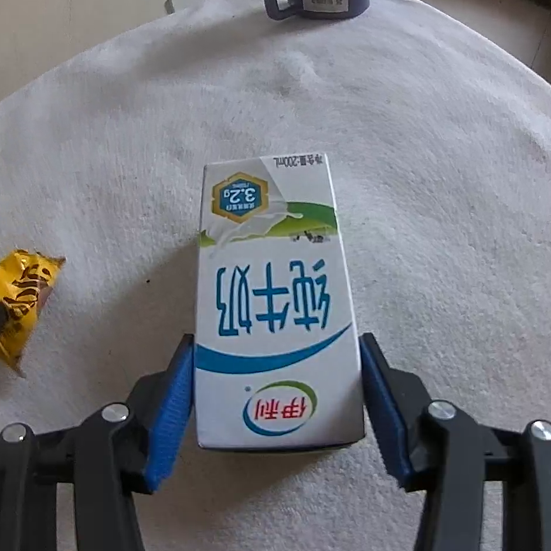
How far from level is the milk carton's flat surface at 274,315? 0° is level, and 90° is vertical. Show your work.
Normal (right, down, forward): x=-0.10, y=-0.40, z=-0.91
Up: x=-0.12, y=-0.44, z=-0.89
Result: 3°
